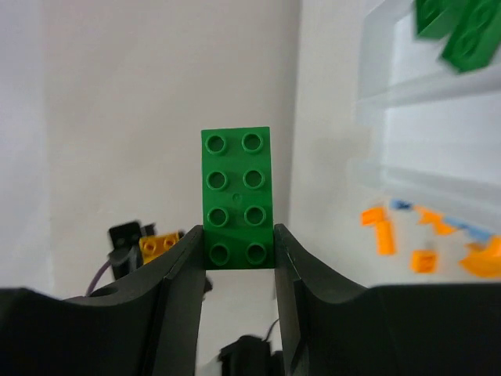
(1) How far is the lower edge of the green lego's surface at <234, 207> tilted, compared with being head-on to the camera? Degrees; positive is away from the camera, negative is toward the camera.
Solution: 8
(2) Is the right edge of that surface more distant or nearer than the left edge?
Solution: nearer
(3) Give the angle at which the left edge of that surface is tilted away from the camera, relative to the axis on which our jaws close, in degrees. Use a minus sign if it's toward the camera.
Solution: 5
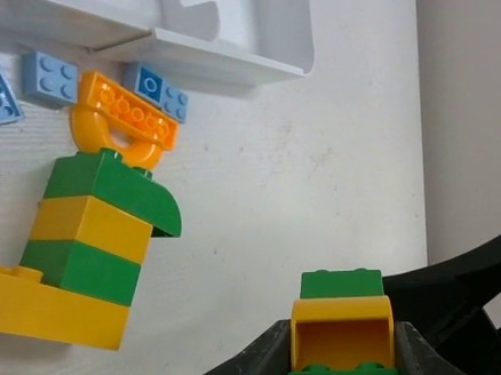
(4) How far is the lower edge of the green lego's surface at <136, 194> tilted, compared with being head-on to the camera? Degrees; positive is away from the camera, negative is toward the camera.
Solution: -5
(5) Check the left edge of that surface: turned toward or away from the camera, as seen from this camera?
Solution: toward
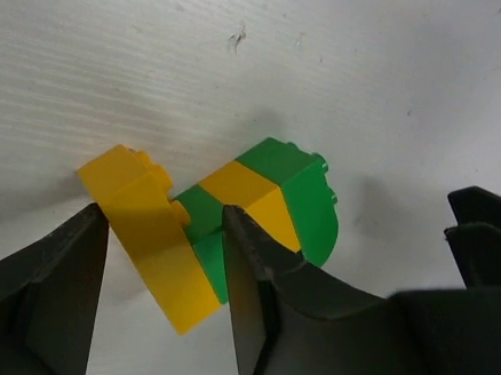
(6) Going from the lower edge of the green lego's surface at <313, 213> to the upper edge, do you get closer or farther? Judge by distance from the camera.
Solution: closer
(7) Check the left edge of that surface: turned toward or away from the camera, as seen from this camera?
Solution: toward
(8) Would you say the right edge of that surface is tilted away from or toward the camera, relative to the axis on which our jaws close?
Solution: away
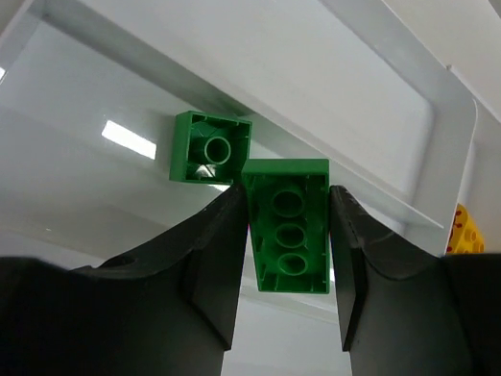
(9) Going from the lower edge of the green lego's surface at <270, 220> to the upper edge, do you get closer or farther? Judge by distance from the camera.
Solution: closer
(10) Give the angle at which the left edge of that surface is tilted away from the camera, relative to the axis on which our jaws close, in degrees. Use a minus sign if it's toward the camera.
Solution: 2
